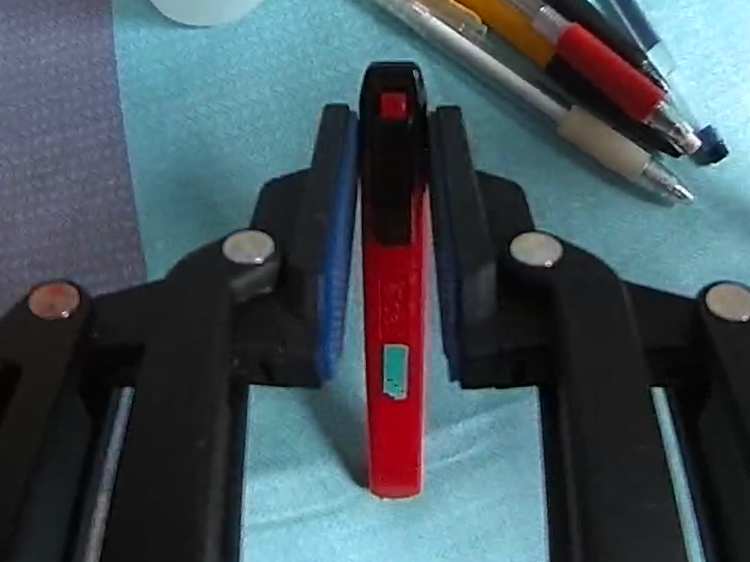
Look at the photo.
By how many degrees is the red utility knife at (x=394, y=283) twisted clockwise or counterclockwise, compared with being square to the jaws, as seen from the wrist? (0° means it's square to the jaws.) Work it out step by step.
Ends: upper (x=395, y=63); lower (x=393, y=498)
Axis, lower to upper (right, down, forward): x=0.00, y=-0.86, z=-0.52
Fingers: x=0.02, y=-0.69, z=0.72
Result: 0°.
